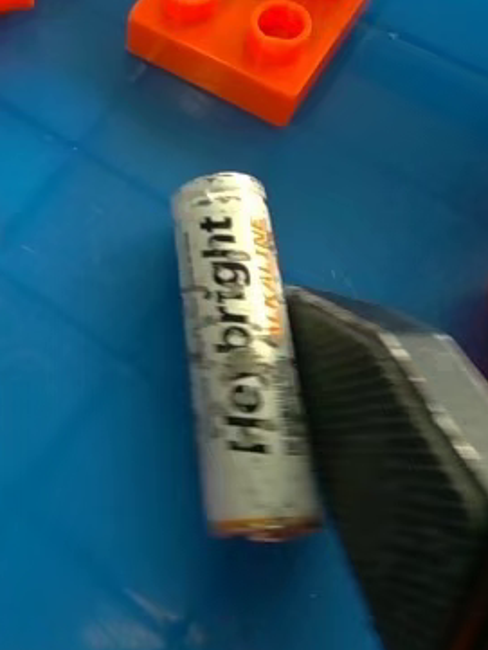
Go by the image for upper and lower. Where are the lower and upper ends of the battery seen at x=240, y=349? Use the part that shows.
x=267, y=539 and x=215, y=174

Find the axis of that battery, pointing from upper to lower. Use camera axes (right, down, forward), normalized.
x=0.12, y=0.96, z=-0.26

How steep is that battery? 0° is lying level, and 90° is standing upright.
2°

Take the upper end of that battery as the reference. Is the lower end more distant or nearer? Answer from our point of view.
nearer

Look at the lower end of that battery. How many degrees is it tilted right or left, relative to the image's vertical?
right by 8°

